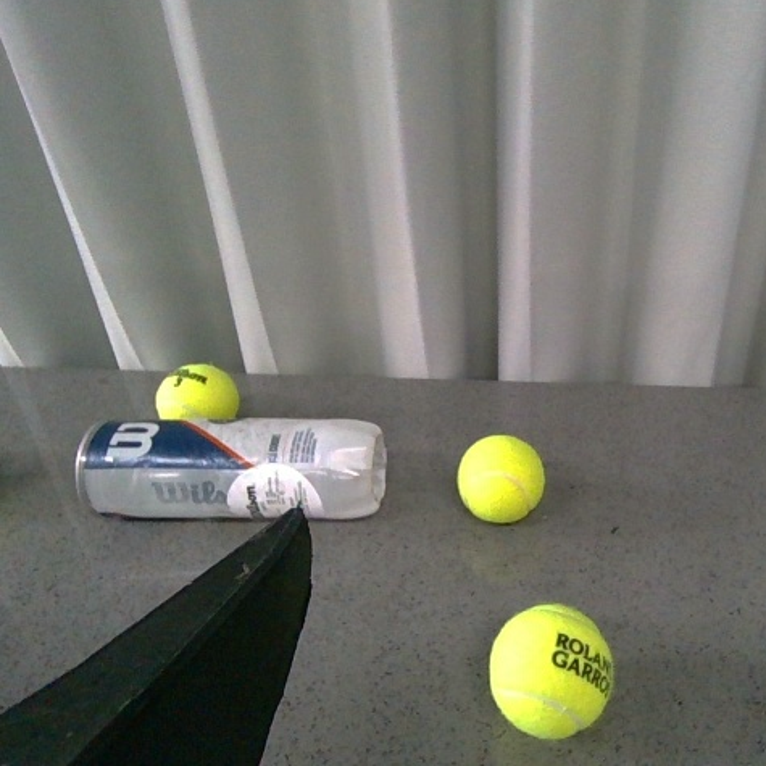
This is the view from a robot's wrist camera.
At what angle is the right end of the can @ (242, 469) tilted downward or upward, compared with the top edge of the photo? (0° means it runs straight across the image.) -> 1 degree up
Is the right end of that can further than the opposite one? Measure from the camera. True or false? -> False
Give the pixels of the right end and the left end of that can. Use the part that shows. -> (384, 466) and (75, 473)
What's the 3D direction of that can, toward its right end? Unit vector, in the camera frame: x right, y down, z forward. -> (0.98, -0.02, -0.19)
